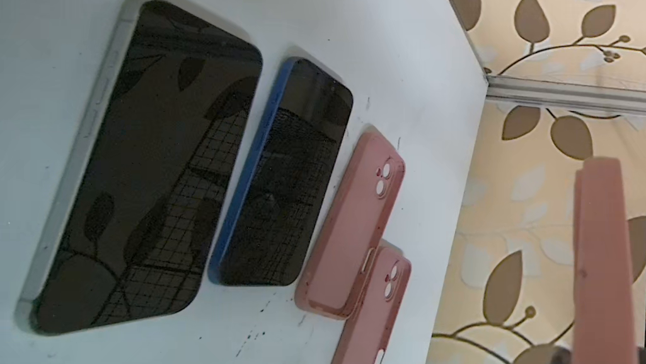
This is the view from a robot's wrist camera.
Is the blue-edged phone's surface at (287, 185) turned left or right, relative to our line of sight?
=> Right
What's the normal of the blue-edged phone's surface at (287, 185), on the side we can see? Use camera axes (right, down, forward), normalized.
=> (0.80, 0.14, -0.59)
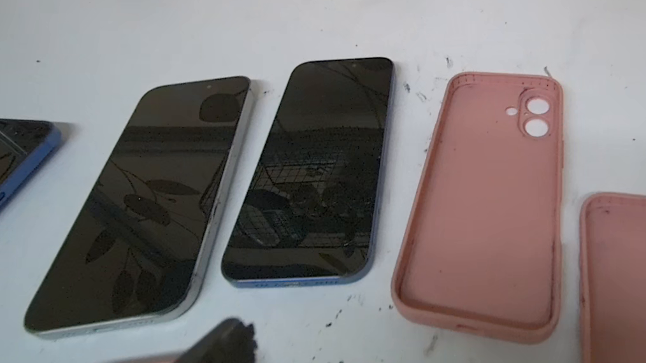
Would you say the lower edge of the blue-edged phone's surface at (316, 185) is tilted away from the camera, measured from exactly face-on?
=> No
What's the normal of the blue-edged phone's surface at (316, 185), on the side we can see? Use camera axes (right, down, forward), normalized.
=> (-0.27, -0.58, -0.77)
